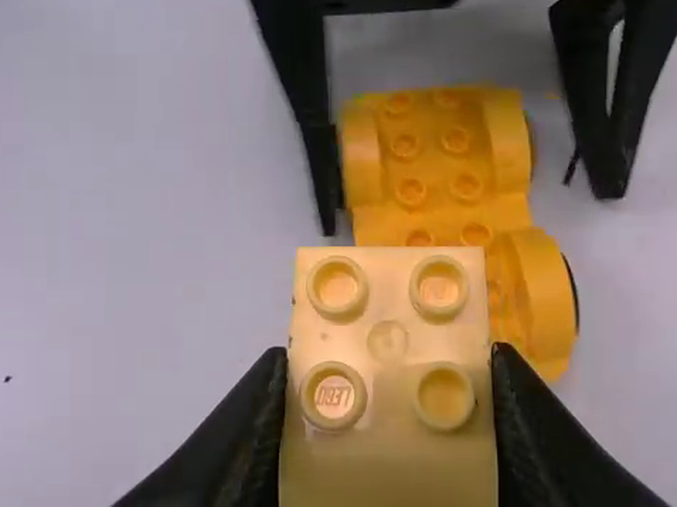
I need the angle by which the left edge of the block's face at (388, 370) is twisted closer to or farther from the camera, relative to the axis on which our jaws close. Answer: 1 degree farther
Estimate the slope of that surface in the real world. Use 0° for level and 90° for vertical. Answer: 6 degrees
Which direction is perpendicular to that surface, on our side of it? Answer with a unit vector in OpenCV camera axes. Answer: x=-0.12, y=-0.26, z=-0.96
